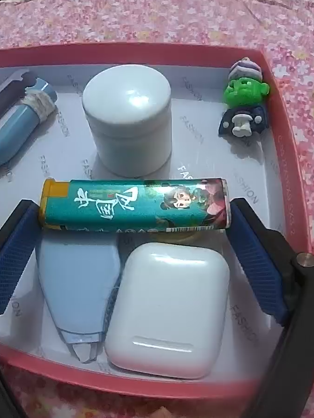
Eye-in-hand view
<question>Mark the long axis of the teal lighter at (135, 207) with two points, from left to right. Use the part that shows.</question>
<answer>(39, 204) and (230, 203)</answer>
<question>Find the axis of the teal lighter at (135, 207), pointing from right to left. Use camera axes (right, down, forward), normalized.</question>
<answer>x=-1.00, y=0.01, z=0.00</answer>
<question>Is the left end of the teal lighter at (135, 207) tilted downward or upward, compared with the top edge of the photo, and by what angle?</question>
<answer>0°.</answer>
